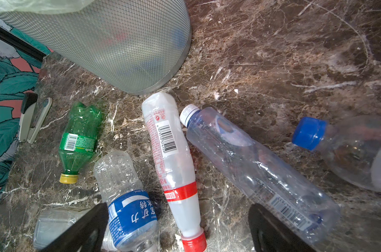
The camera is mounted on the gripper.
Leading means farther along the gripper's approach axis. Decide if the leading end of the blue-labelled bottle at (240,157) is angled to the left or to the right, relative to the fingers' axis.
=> to the left
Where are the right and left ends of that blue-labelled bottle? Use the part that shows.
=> (329,233) and (183,109)
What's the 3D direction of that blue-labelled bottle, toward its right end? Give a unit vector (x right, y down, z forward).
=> [0.69, 0.58, -0.44]
